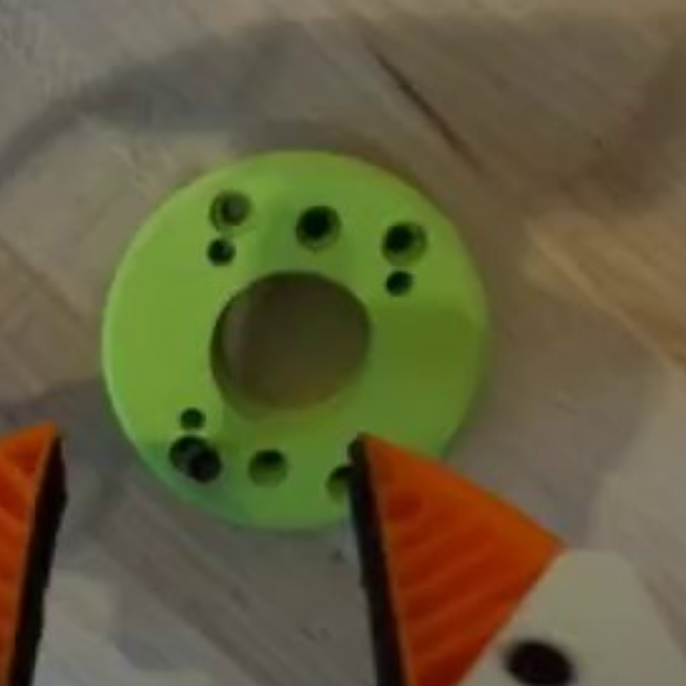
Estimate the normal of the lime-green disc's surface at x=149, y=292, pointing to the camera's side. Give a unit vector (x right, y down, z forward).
x=0.09, y=0.24, z=-0.97
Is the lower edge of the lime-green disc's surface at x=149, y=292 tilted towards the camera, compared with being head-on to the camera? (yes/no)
no
